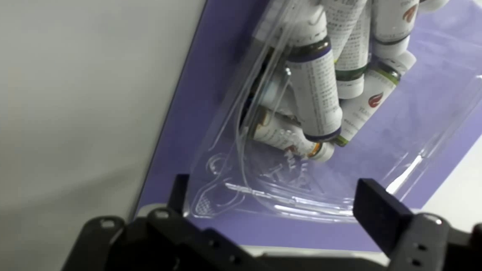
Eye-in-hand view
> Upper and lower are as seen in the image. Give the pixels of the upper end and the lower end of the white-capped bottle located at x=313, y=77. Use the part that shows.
x=304, y=8 and x=321, y=141
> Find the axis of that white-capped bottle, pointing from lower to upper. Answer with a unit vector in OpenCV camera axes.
[-0.25, -0.79, -0.55]
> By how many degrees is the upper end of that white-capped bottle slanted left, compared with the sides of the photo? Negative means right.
7
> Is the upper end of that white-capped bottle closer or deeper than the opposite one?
Closer
